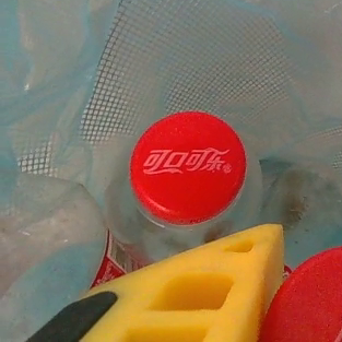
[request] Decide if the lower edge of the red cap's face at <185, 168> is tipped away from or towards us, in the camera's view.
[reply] Towards.
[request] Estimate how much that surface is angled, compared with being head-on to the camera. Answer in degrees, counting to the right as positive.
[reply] -1
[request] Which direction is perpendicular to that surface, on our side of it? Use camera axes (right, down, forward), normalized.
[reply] x=-0.04, y=-0.41, z=-0.91
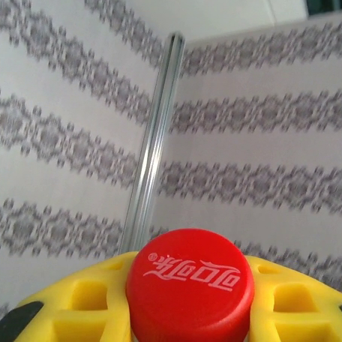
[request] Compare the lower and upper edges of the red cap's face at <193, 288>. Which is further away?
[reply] Upper.
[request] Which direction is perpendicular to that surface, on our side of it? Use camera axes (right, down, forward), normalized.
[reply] x=-0.04, y=-0.70, z=-0.71
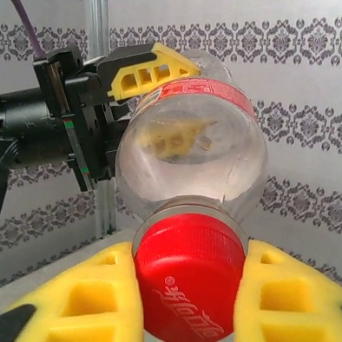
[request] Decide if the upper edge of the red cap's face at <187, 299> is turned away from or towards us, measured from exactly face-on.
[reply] Towards.
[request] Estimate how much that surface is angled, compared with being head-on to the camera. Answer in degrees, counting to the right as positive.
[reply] -3
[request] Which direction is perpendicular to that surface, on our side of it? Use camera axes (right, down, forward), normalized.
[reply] x=-0.08, y=0.44, z=-0.89
